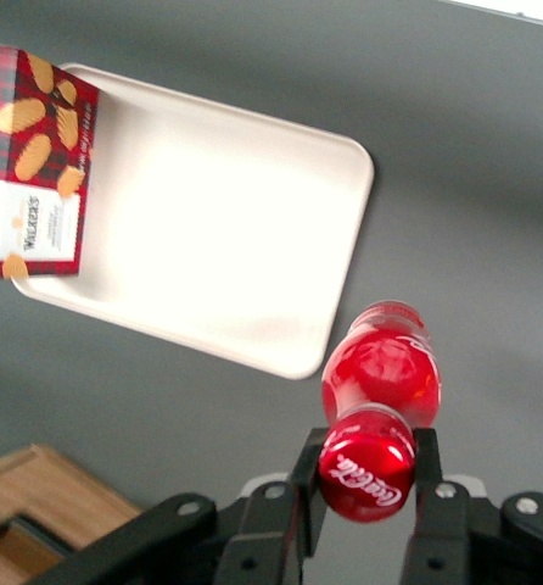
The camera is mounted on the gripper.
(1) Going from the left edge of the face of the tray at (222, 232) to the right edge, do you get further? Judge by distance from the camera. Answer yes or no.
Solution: no
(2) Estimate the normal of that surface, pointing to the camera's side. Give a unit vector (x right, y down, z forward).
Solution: (-0.31, 0.07, -0.95)
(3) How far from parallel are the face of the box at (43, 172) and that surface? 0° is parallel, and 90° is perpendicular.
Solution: 89 deg
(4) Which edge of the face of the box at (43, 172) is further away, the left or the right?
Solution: right
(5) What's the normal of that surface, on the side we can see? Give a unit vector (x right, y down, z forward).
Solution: (0.94, 0.19, -0.28)
